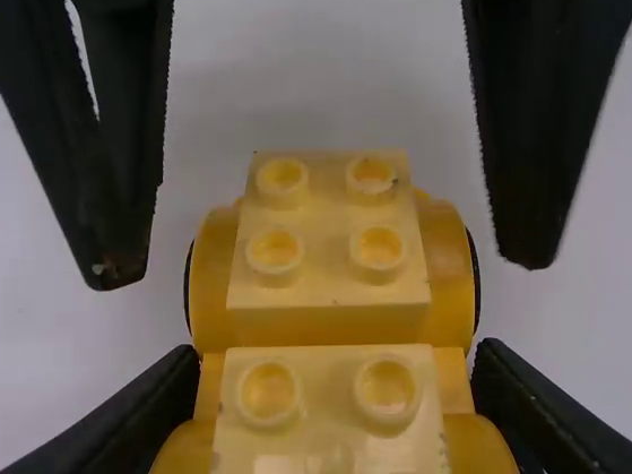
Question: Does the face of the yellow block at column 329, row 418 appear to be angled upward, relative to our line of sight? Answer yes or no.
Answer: Yes

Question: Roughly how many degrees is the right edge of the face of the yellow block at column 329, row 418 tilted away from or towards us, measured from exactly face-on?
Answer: Towards us by 2 deg

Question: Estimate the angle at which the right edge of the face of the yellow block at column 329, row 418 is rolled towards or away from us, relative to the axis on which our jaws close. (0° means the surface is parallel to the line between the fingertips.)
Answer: Towards us by 1 deg

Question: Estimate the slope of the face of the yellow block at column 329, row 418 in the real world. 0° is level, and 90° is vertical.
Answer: 0 deg

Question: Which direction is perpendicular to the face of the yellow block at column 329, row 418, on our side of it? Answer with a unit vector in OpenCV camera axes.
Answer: [-0.06, -0.55, -0.84]

